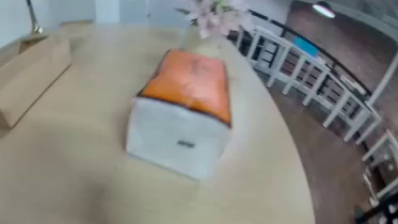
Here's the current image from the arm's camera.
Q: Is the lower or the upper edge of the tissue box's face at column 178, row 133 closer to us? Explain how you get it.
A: Normal (right, down, forward): [-0.02, 0.39, -0.92]
Result: the upper edge
